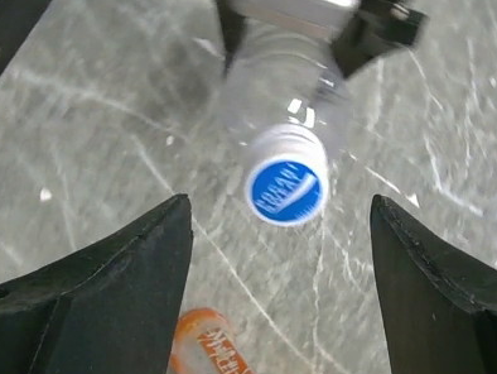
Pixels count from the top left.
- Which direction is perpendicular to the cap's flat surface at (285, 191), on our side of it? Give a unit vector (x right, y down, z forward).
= x=-0.06, y=0.48, z=-0.88
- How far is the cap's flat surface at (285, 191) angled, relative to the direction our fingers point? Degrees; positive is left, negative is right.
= -2
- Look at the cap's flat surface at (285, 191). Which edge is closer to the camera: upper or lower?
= upper
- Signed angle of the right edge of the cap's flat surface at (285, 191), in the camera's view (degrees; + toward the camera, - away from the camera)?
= 0
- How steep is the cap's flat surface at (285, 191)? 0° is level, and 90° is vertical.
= 29°
